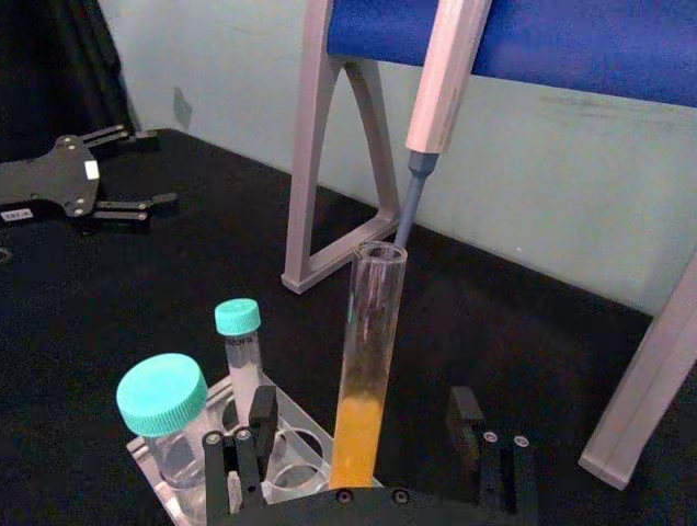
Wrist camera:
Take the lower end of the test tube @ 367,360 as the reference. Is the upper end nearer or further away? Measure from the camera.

Nearer.

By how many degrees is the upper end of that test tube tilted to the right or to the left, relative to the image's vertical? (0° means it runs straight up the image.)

8 deg to the right.

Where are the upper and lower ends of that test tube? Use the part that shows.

383,242 and 349,492

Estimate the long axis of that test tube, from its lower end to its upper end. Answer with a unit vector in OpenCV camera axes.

x=0.09, y=-0.90, z=-0.42

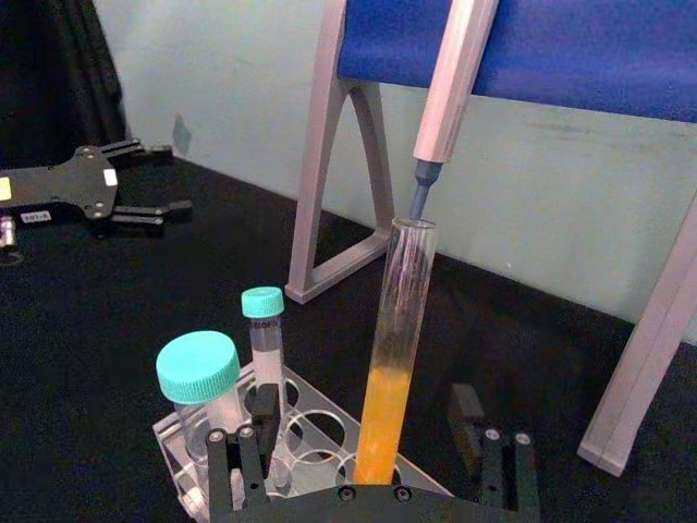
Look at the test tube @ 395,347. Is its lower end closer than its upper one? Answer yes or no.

No.

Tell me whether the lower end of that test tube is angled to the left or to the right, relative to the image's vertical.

To the left.

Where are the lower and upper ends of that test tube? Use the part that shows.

369,486 and 418,220

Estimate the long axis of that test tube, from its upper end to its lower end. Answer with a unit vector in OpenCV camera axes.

x=-0.13, y=0.94, z=0.31

